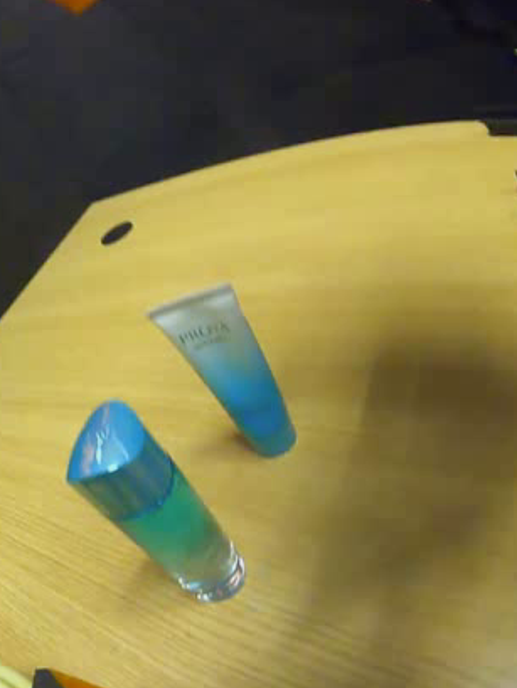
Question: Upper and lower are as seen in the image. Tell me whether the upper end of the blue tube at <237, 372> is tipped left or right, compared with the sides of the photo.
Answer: Left.

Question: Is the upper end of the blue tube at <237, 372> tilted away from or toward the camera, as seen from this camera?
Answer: Toward.

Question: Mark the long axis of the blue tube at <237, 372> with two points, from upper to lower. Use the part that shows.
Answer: <188, 291> and <279, 456>

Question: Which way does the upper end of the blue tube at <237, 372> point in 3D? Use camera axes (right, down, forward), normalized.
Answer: [-0.38, -0.78, -0.49]

